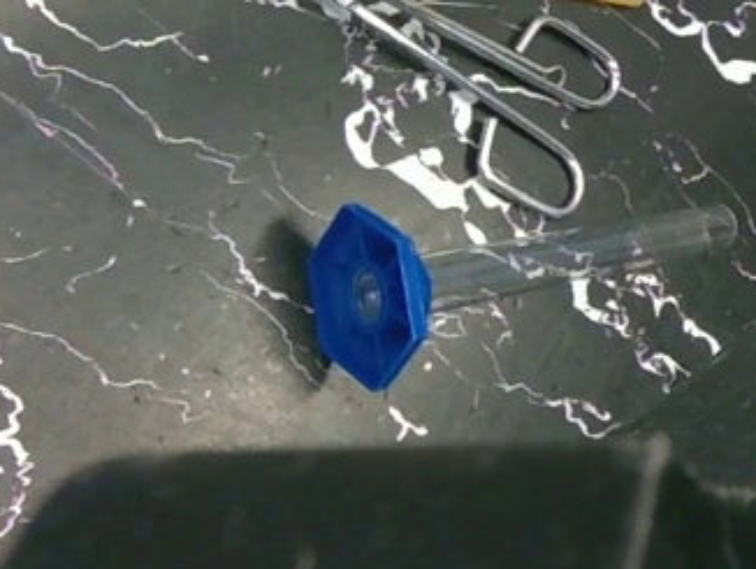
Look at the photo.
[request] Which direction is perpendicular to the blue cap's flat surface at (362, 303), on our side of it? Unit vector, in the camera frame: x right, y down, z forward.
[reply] [-0.81, 0.15, -0.57]
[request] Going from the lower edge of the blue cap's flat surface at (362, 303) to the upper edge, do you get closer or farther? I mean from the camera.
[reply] closer
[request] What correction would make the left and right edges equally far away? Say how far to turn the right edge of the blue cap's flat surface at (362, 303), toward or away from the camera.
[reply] turn it away from the camera by 55 degrees
